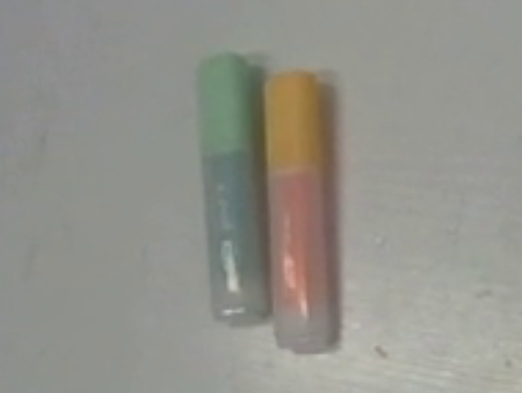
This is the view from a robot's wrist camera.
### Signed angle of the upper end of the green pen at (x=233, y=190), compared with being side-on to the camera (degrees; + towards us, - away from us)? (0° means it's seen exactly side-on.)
-15

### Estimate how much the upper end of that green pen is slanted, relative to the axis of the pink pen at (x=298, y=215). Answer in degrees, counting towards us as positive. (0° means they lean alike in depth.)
-1

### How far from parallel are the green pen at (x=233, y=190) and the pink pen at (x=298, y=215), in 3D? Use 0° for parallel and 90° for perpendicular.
2°

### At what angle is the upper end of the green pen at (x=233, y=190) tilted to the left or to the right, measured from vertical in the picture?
left by 4°

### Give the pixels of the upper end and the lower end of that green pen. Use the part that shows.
(x=223, y=53) and (x=242, y=323)

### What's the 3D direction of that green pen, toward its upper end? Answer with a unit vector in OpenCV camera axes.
x=-0.06, y=-0.97, z=0.25

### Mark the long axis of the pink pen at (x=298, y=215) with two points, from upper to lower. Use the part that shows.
(x=292, y=73) and (x=305, y=352)

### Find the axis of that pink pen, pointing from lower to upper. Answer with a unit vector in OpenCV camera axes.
x=-0.04, y=-0.97, z=0.23

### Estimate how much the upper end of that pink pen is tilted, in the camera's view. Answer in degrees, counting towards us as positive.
-13

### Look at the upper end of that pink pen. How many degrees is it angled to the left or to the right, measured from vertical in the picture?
left by 3°

